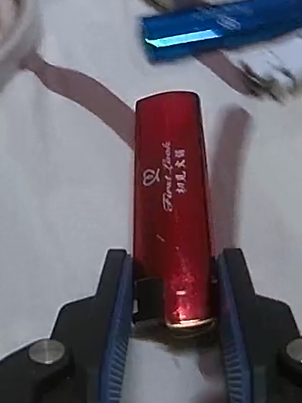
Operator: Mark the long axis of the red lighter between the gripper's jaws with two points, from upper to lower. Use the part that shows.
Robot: 165,92 and 183,334
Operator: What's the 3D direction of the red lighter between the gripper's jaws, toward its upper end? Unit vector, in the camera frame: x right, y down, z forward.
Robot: x=-0.04, y=-0.89, z=0.46
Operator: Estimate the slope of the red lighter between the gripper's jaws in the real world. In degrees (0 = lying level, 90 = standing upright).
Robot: 1°
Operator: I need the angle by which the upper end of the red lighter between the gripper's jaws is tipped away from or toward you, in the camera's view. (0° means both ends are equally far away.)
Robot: 27° away
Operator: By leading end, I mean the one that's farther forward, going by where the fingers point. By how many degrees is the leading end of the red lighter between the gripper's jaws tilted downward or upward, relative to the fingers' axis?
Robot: 41° up
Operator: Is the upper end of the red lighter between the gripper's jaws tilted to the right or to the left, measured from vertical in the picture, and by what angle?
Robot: 4° left
